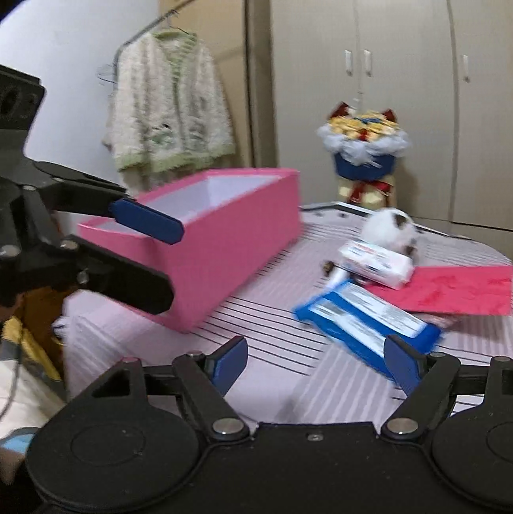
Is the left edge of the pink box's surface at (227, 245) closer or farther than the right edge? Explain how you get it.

Normal (right, down, forward): x=0.83, y=0.14, z=-0.54
Result: Closer.

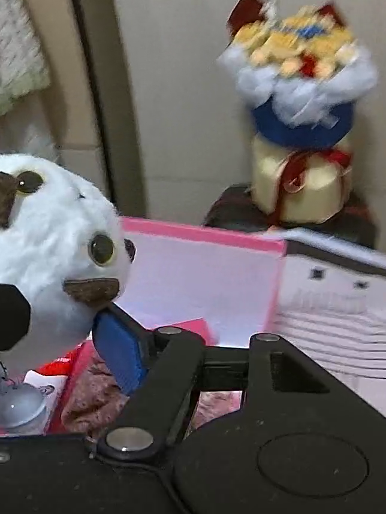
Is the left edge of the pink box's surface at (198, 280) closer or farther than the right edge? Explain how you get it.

Normal (right, down, forward): x=-0.33, y=0.52, z=-0.79
Result: Farther.

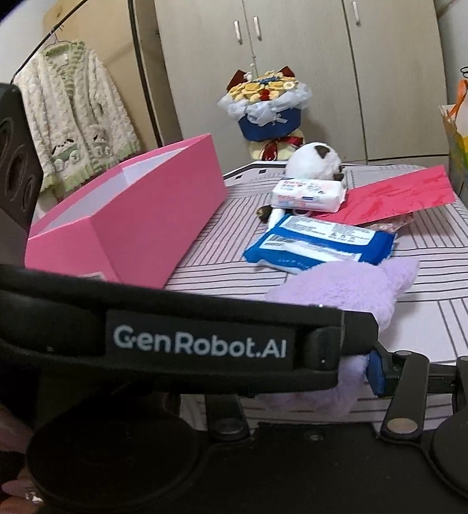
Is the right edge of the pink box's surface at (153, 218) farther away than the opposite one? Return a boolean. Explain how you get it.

Normal (right, down, forward): x=0.91, y=-0.09, z=-0.40
Result: True

